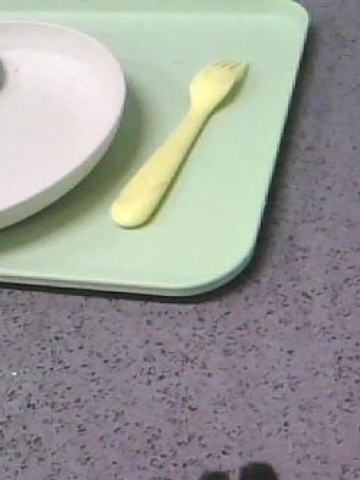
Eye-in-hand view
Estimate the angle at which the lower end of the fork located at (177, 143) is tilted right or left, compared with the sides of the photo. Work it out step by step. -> Ends: lower (123, 228); upper (234, 53)
Result: 32 degrees left
